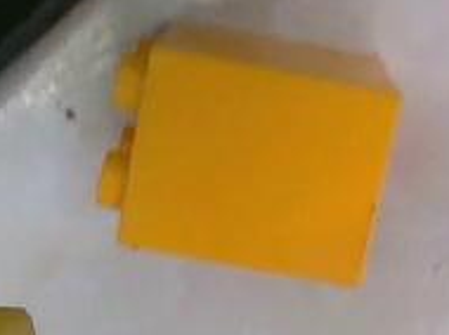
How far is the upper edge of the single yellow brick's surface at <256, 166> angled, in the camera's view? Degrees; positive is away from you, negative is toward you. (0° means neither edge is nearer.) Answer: -16
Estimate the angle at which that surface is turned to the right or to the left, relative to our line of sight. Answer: to the left by 2 deg
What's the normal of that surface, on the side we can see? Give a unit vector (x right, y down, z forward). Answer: (-0.06, 0.28, -0.96)
